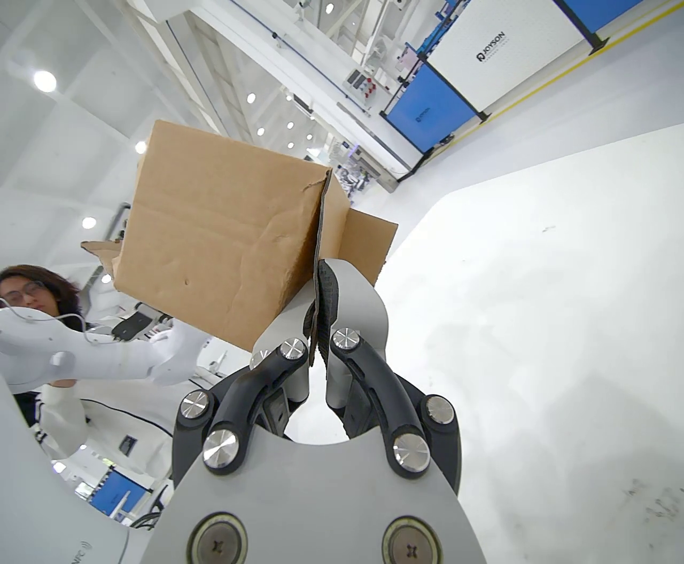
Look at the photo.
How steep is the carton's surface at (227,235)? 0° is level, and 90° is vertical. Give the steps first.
Normal (right, down, forward): [-0.08, 0.11, -0.99]
Up: [-0.76, -0.60, -0.23]
Result: 77°.

